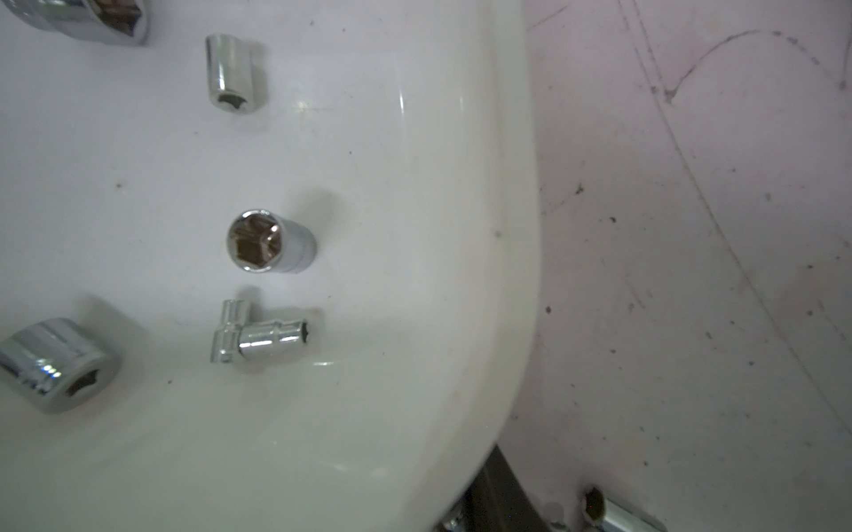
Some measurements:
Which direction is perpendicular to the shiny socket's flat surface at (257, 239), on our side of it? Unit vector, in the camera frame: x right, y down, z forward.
[0.17, 0.05, -0.98]
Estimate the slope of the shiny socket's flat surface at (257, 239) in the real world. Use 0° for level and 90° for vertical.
8 degrees
